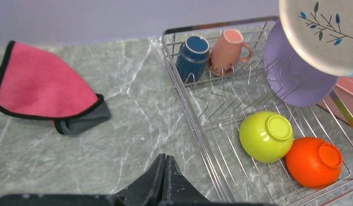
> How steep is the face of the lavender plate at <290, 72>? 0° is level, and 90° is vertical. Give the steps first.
Normal (right, down, forward): (-0.89, 0.10, -0.45)
Up: (0.17, -0.52, -0.84)
Result: 80 degrees
